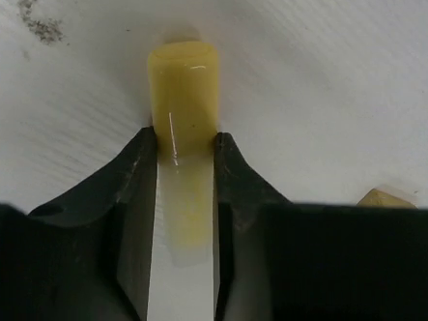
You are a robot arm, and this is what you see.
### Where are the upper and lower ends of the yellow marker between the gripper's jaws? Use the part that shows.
(181, 42) and (190, 262)

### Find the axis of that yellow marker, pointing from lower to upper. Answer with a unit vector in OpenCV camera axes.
(0.02, -0.72, -0.70)

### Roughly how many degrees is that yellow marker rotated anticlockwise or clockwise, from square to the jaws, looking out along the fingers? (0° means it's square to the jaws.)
anticlockwise by 1 degree

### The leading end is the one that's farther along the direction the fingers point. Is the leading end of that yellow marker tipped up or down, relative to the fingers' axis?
up

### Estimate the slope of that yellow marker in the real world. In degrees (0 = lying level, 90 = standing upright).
2 degrees

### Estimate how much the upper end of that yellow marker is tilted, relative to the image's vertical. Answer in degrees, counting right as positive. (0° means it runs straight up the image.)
-2

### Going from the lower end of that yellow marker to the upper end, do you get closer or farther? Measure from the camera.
closer

